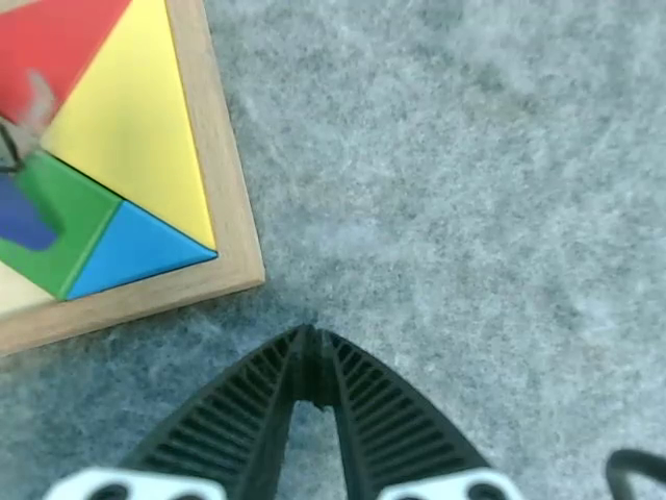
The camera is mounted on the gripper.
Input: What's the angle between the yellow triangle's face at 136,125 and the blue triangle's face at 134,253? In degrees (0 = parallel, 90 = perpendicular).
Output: 2 deg.
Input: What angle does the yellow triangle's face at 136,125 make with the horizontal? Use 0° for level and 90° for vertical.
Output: 1 deg.
